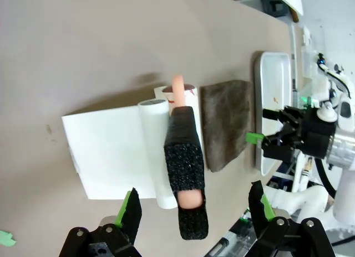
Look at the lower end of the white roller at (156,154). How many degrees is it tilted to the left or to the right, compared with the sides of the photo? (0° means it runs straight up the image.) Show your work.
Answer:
Ends: lower (165,209); upper (150,99)
Result: to the right by 8°
